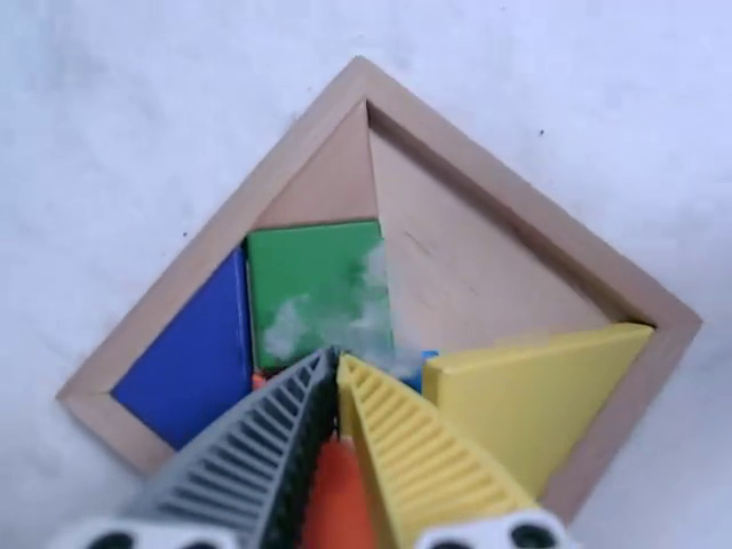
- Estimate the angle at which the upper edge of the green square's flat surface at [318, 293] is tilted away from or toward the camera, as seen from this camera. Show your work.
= Normal (right, down, forward): (0.09, -0.06, -0.99)
Result: 1 degree away from the camera
